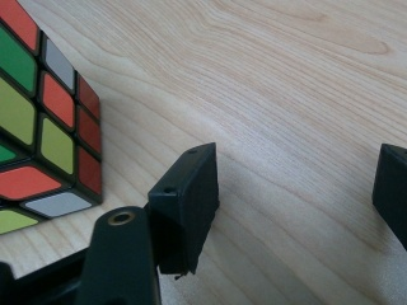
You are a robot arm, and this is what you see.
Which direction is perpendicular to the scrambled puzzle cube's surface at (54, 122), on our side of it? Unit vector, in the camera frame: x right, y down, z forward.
(0.96, -0.26, -0.07)
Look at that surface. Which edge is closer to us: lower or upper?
The lower edge
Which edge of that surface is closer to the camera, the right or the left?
The left edge
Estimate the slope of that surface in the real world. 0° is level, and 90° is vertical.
90°
